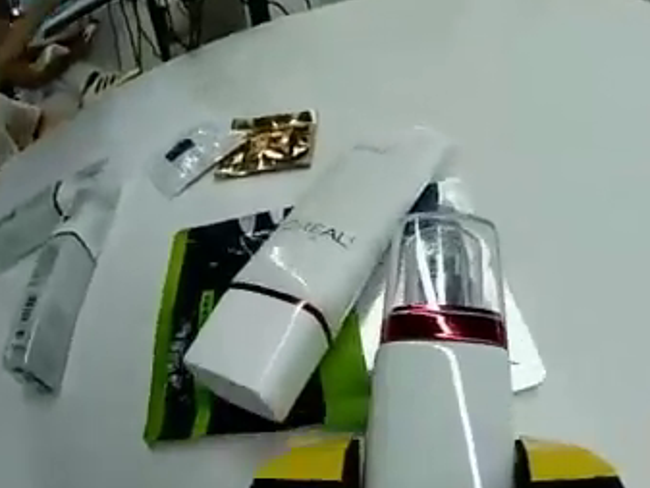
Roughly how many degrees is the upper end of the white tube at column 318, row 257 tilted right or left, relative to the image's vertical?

35 deg right.

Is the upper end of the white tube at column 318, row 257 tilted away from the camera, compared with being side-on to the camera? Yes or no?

Yes.

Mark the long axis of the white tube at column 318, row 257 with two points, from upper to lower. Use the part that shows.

column 422, row 120 and column 224, row 400

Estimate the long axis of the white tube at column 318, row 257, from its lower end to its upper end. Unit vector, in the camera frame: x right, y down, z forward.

x=0.45, y=-0.62, z=0.65

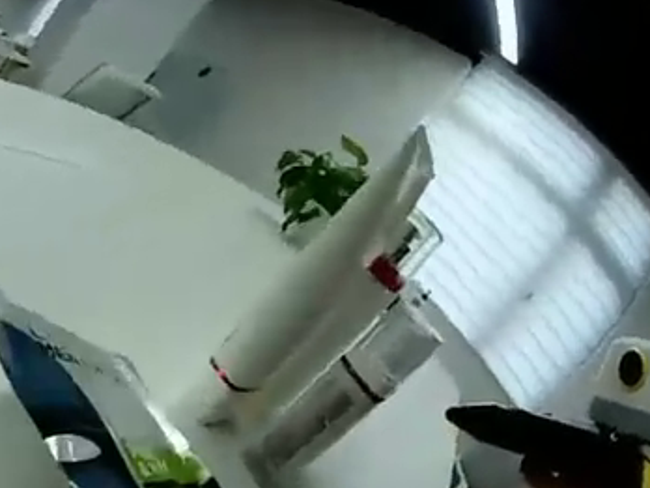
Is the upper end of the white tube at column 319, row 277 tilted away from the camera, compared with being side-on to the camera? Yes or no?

No.

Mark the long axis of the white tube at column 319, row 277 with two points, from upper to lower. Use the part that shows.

column 433, row 138 and column 197, row 415

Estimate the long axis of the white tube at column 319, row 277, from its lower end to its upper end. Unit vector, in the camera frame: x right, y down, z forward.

x=0.64, y=-0.76, z=-0.09

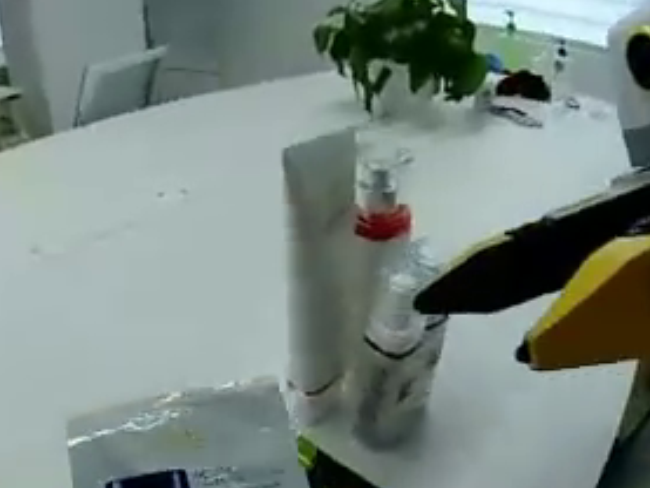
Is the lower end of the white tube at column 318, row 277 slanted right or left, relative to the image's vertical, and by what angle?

0 deg.

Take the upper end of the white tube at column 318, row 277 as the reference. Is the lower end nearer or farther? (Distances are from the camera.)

Farther.

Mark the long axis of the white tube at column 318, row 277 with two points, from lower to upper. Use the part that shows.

column 314, row 424 and column 314, row 130

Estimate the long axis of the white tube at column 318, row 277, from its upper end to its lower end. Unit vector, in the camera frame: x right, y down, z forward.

x=0.00, y=0.90, z=0.44

